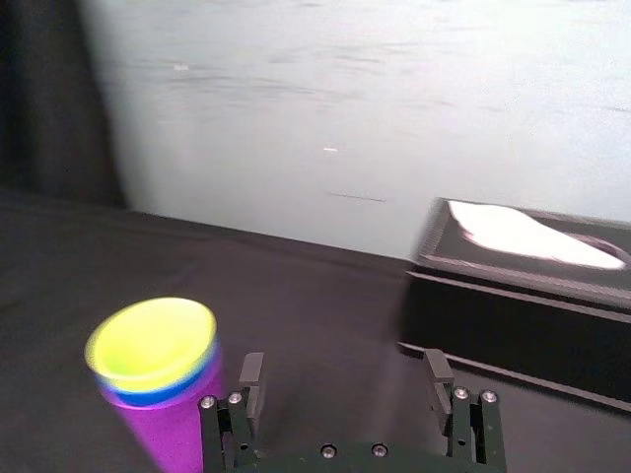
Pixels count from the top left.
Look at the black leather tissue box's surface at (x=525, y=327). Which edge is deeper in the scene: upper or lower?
lower
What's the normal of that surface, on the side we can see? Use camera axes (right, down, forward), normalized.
[-0.42, 0.48, -0.77]
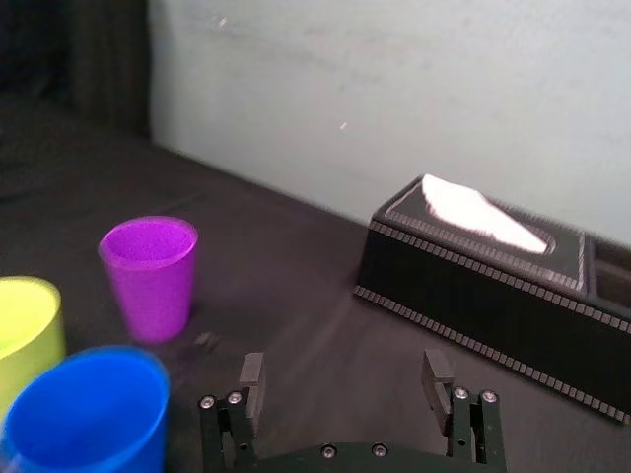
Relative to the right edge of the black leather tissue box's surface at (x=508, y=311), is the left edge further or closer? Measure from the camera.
further
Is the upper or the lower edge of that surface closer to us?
upper
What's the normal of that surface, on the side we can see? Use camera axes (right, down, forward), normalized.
[-0.53, 0.40, -0.74]
